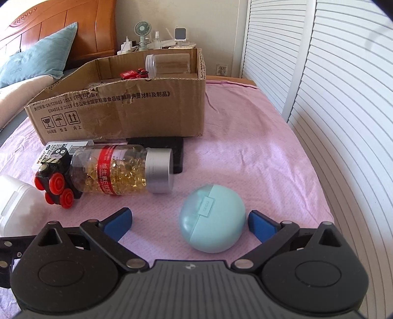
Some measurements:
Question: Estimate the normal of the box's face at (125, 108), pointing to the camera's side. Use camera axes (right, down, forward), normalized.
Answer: x=0.02, y=0.69, z=-0.72

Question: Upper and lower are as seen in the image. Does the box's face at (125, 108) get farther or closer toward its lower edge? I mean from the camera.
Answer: farther

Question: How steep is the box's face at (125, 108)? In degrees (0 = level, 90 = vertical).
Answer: 90 degrees

